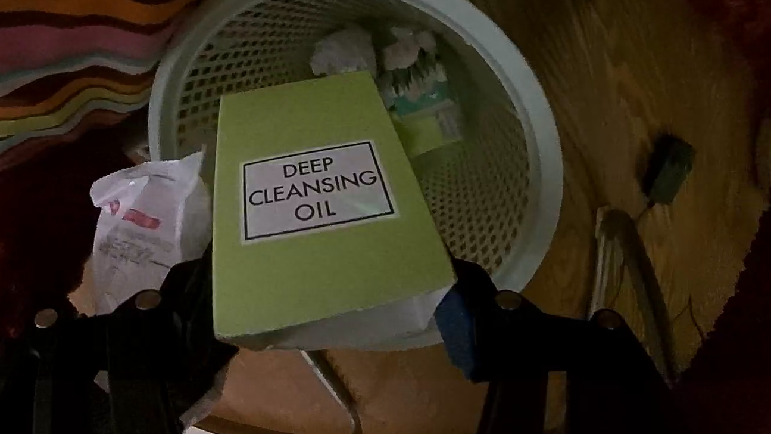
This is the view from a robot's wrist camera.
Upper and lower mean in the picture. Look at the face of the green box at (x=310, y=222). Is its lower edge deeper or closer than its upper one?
closer

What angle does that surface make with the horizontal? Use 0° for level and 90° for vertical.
67°

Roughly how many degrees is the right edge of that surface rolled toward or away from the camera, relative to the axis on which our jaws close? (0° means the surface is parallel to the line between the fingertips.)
toward by 3°

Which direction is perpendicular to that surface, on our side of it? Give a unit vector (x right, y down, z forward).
x=0.08, y=-0.56, z=-0.83

